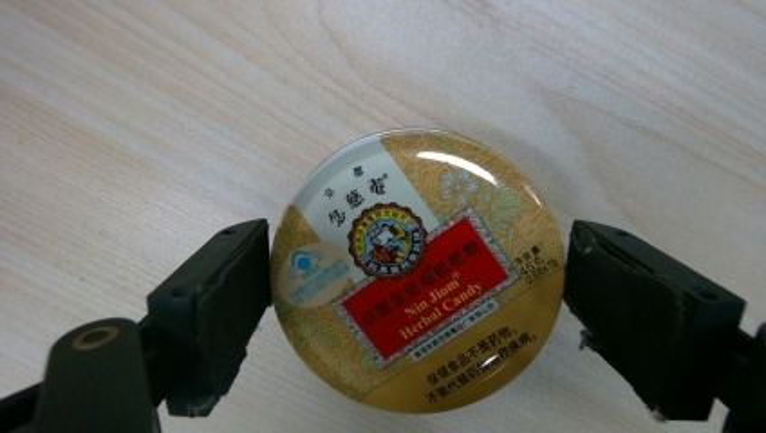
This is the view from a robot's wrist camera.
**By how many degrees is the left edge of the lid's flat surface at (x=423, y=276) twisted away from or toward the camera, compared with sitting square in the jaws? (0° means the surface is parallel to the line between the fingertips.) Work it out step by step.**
Normal (right, down, forward): [-0.03, 0.15, -0.99]
Line between the fingertips: [1.00, 0.01, 0.01]
Result: away from the camera by 2°

